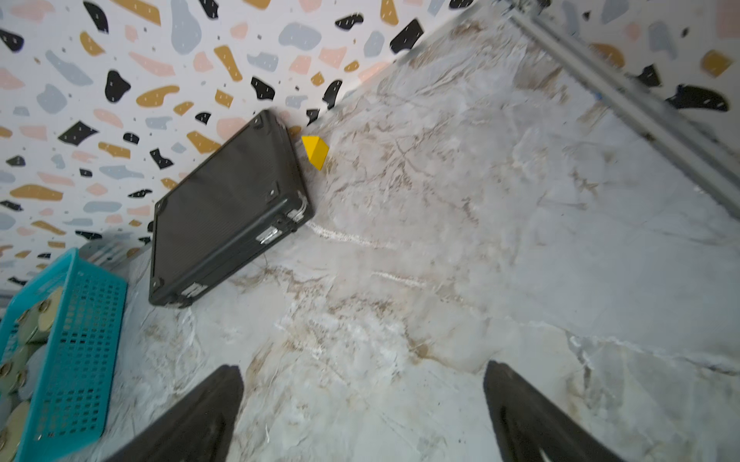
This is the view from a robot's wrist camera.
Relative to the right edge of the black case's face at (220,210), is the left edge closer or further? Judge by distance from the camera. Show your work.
Normal (right, down, forward): (-0.42, -0.33, -0.85)
Result: further
